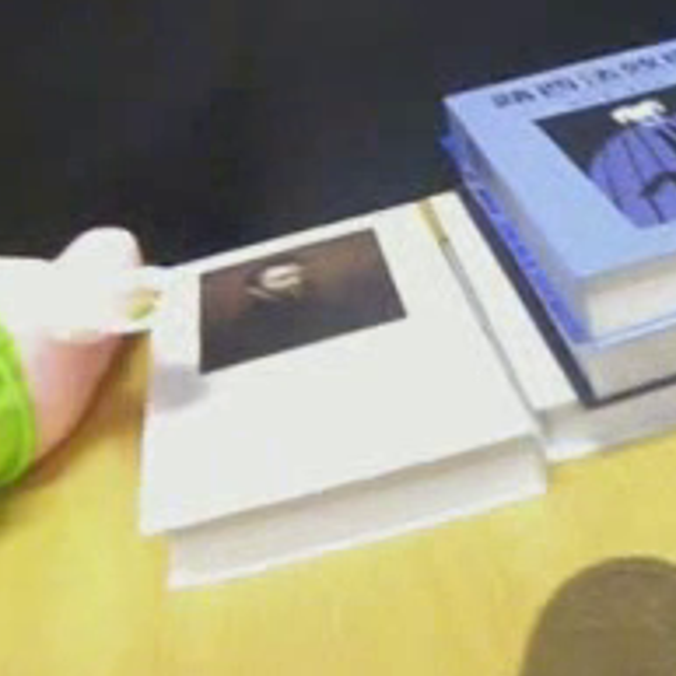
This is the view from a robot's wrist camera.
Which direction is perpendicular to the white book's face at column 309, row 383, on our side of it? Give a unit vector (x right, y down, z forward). [-0.25, -0.82, -0.51]
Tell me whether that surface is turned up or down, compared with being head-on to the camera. Up.
